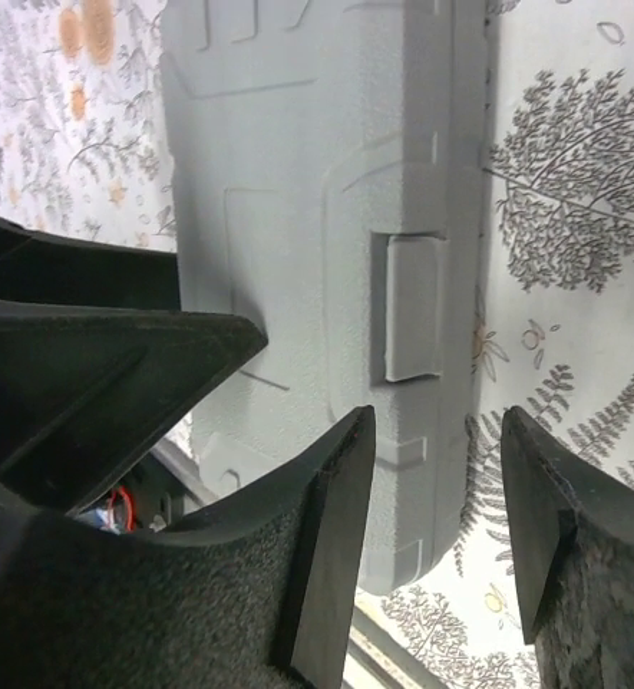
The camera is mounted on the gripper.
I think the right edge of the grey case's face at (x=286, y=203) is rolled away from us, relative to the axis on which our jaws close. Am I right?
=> Nope.
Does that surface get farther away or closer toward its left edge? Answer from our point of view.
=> Farther away.
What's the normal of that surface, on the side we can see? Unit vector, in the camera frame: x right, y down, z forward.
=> x=-0.76, y=0.17, z=-0.63
